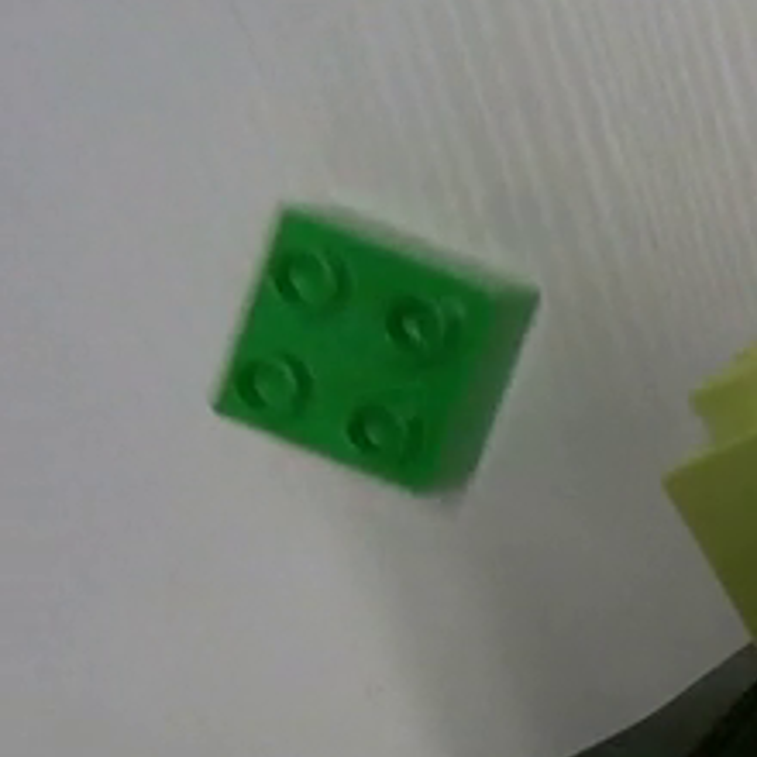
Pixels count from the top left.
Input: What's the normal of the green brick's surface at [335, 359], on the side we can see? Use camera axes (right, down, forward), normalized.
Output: x=-0.40, y=0.03, z=-0.91
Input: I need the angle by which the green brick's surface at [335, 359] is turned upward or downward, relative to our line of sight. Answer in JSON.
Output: {"direction": "down", "degrees": 1}
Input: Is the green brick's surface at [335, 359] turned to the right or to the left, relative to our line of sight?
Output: left
